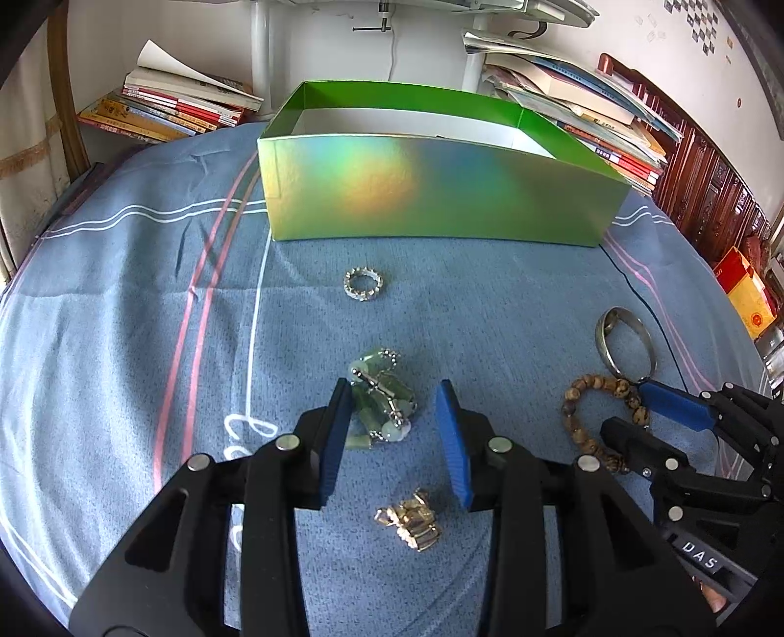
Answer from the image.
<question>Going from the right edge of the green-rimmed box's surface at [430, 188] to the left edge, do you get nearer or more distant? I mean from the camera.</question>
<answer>nearer</answer>
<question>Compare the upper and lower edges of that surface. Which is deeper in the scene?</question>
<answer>lower</answer>
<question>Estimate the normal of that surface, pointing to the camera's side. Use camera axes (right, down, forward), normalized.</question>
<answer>(0.13, 0.82, -0.56)</answer>
